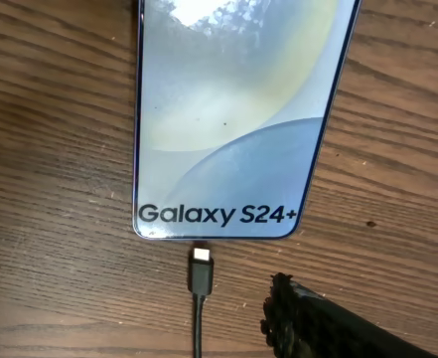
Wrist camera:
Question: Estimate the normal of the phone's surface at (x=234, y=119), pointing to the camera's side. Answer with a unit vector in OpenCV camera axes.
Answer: x=0.26, y=0.39, z=-0.88

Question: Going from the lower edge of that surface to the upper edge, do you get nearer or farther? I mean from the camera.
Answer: nearer

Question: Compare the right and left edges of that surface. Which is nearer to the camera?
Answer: left

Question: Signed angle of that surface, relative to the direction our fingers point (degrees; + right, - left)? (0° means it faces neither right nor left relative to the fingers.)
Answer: -1

